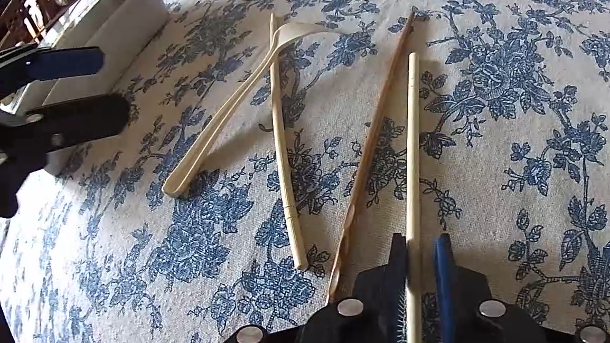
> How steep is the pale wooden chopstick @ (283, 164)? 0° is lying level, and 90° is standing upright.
1 degree
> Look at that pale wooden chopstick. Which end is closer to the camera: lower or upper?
lower
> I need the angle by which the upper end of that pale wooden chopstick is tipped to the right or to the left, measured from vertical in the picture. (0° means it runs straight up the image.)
left by 8 degrees
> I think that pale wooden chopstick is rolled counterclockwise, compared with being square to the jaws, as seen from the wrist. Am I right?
yes
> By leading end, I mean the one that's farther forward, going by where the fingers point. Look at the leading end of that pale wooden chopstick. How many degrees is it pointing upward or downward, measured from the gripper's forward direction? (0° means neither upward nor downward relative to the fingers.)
up by 46 degrees
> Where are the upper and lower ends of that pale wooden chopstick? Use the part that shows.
(273, 59) and (302, 269)
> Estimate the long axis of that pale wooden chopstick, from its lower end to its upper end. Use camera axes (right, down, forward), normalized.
[-0.16, -0.83, 0.53]
